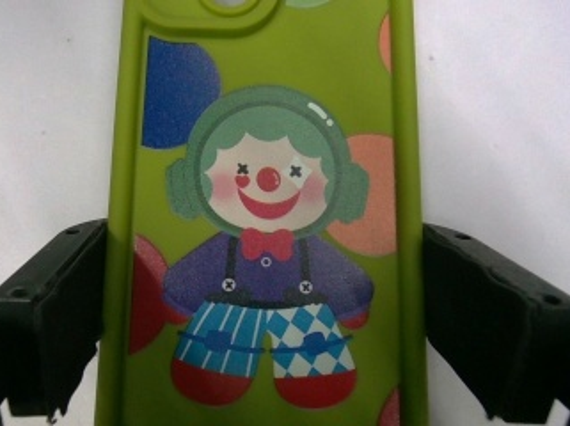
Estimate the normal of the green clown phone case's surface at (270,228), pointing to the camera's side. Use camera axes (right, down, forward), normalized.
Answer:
(0.15, -0.14, -0.98)
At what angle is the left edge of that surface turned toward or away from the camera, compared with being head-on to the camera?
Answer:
toward the camera by 7°
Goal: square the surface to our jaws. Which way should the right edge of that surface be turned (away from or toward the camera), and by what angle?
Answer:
turn it away from the camera by 1°
